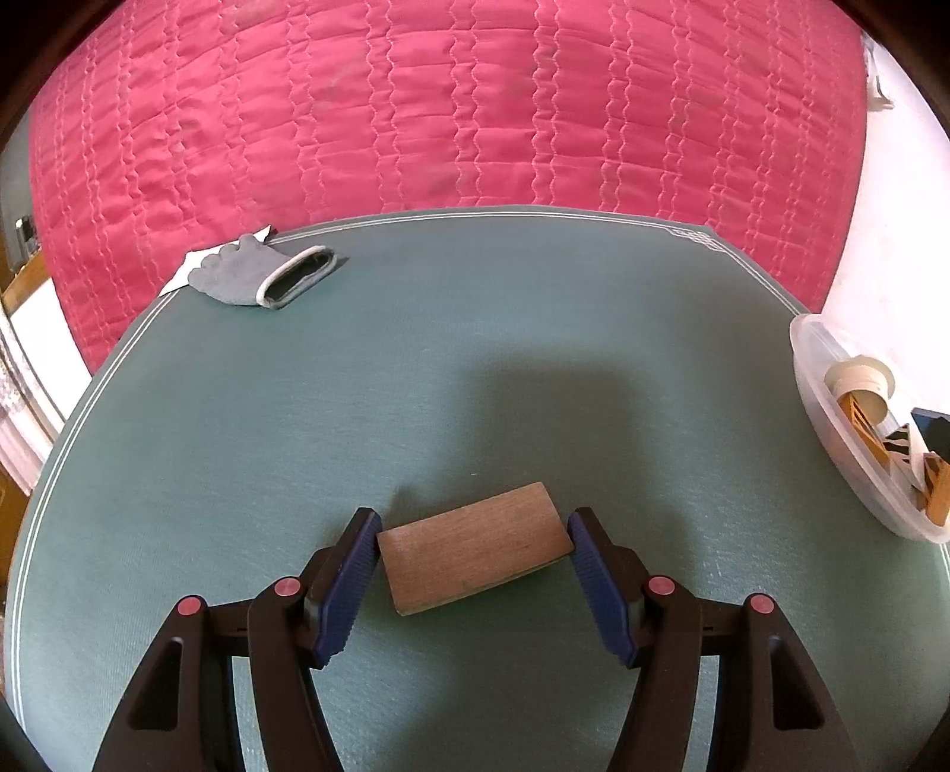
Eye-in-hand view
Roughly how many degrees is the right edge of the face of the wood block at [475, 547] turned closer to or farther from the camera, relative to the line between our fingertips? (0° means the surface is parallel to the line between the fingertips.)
2 degrees farther from the camera.
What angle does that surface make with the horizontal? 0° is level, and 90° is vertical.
4 degrees.
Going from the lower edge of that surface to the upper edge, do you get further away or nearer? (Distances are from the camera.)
Further away.
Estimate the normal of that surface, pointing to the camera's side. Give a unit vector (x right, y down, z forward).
x=0.04, y=-0.68, z=-0.73
